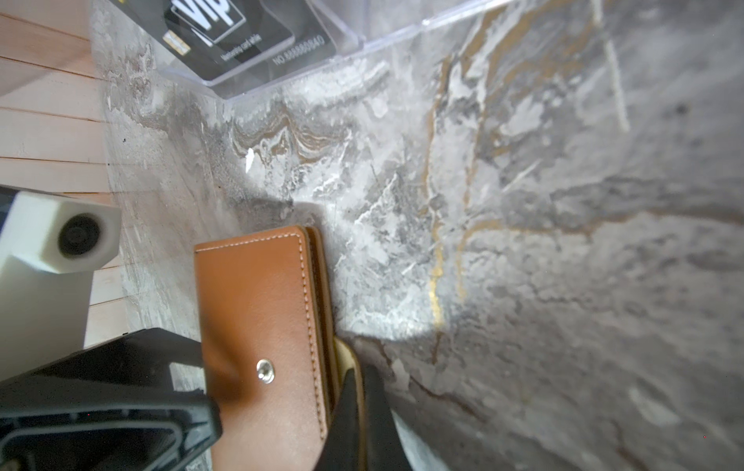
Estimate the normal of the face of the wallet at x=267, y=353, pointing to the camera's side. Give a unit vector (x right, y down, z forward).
(-0.41, 0.09, -0.91)

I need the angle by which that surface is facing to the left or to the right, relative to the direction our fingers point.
left by 29°

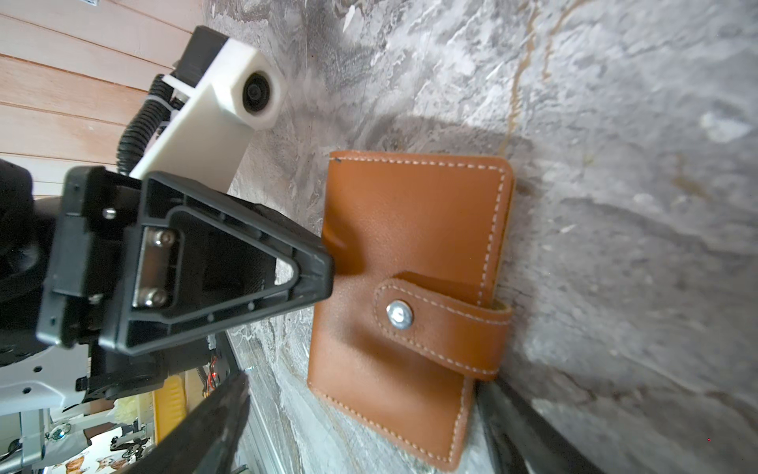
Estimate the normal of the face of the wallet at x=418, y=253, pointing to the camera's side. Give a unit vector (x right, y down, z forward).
(-0.51, 0.05, -0.86)

